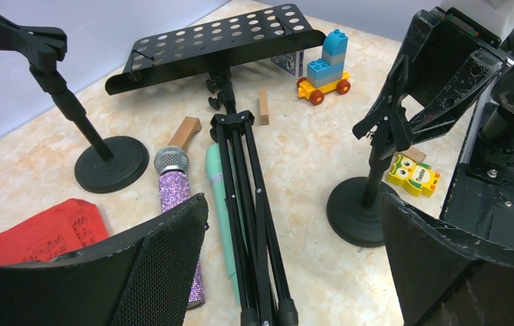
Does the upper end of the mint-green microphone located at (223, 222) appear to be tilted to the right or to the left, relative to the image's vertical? to the left
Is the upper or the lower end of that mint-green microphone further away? the upper end
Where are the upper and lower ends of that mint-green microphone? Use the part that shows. (210, 144) and (237, 305)
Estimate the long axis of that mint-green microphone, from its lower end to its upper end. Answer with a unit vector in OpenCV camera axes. [-0.21, -0.81, 0.55]
